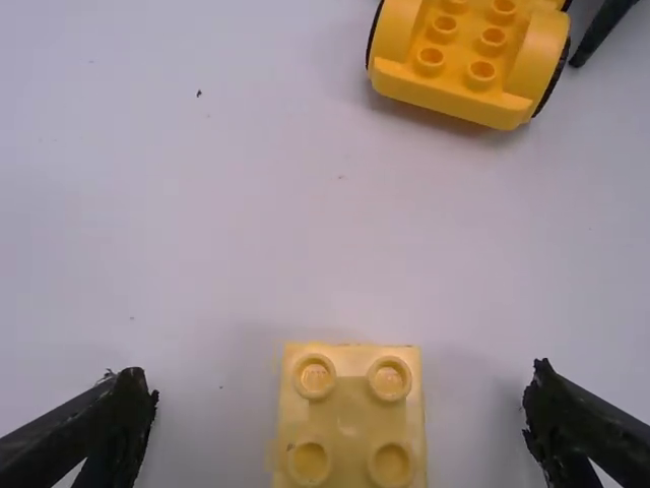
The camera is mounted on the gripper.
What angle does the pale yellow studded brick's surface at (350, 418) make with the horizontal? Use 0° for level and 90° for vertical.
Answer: 2°
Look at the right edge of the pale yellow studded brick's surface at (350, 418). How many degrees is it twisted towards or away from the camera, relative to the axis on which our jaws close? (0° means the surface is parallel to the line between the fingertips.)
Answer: away from the camera by 1°
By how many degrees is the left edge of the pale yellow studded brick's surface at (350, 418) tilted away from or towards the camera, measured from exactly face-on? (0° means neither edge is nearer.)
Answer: towards the camera by 3°
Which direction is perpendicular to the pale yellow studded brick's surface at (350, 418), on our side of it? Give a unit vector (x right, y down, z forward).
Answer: [-0.01, -0.43, -0.90]
